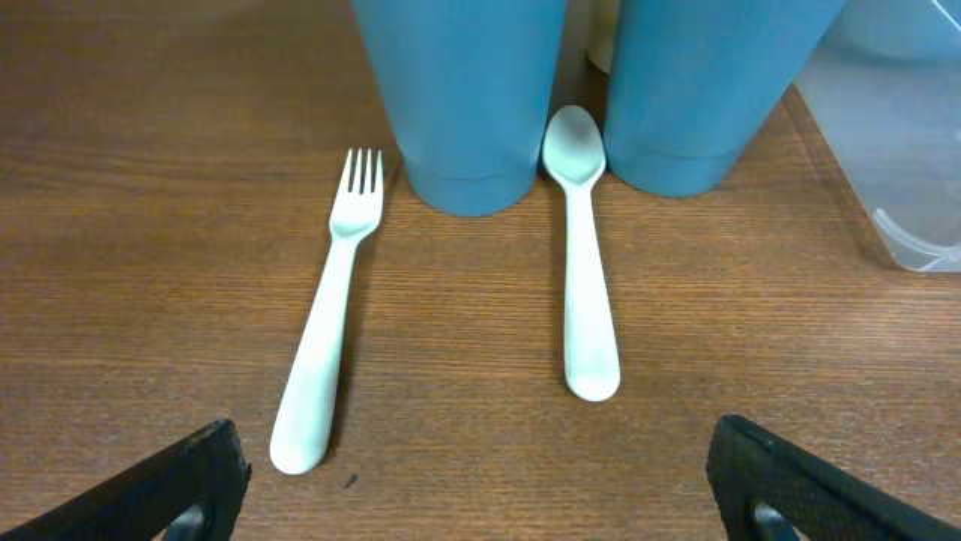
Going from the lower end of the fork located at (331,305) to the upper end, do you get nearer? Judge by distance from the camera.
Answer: no
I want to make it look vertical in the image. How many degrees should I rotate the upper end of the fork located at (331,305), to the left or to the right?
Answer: turn it 14° to the left
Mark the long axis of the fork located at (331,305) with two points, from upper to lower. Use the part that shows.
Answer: (369,149) and (290,474)
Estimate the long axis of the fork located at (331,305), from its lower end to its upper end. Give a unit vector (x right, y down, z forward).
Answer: x=0.04, y=-0.83, z=0.56
